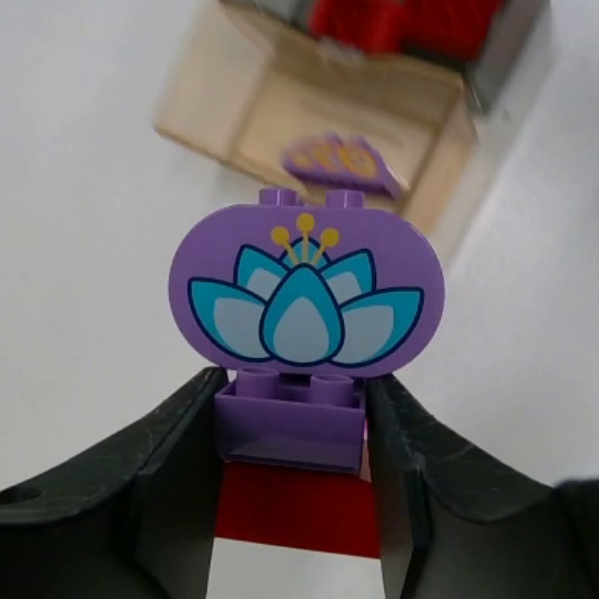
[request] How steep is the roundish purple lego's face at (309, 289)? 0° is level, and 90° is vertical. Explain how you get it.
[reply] Normal (right, down, forward): x=-0.13, y=0.09, z=-0.99
Up: x=-0.44, y=-0.09, z=-0.89
Result: 21°
